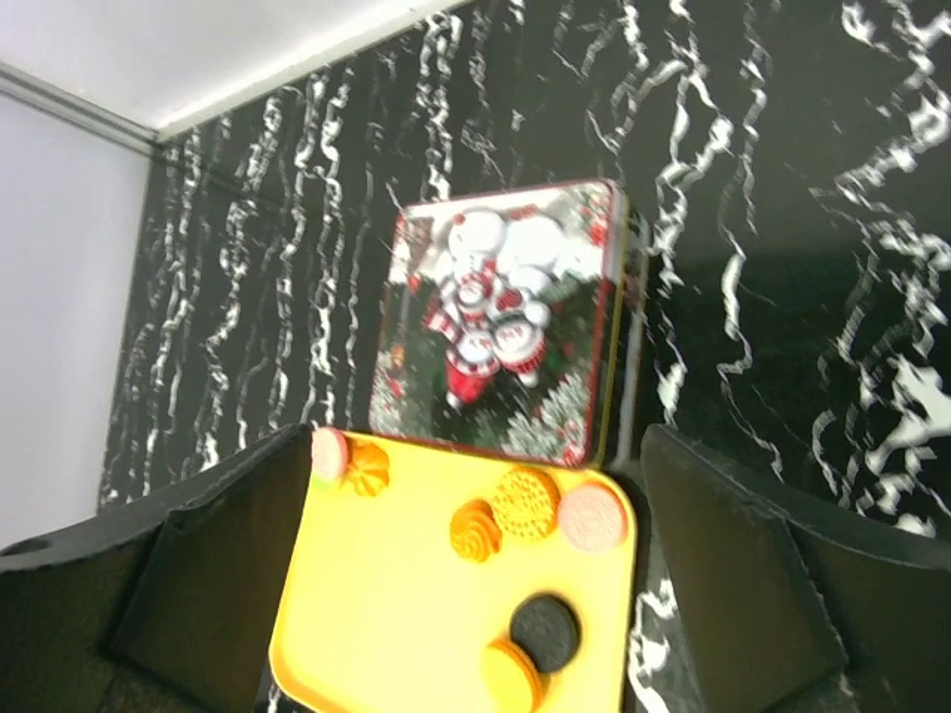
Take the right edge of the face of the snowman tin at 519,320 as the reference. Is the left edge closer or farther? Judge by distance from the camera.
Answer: Farther.
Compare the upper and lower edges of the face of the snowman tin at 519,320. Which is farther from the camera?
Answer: Upper.
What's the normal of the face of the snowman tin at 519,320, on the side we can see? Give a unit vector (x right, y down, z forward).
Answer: (-0.56, -0.16, -0.81)
